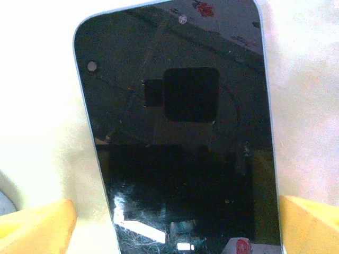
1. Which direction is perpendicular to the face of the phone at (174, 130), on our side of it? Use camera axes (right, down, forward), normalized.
(-0.04, 0.15, -0.99)
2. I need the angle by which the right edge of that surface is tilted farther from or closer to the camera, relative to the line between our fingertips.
closer by 2°
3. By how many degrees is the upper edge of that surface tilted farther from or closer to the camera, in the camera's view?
closer by 10°
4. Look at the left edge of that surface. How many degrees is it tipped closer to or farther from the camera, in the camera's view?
farther by 1°
